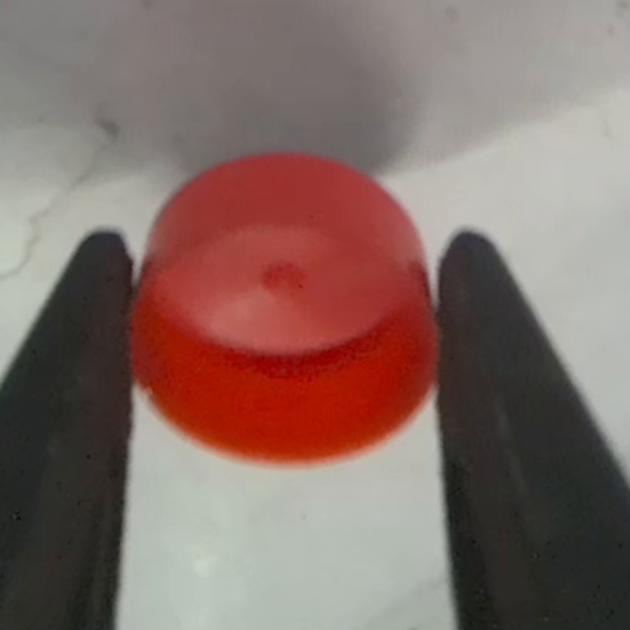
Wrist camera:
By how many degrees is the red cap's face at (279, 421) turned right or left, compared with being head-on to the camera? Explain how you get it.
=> Normal (right, down, forward): [-0.02, 0.57, -0.82]
Result: 3° left
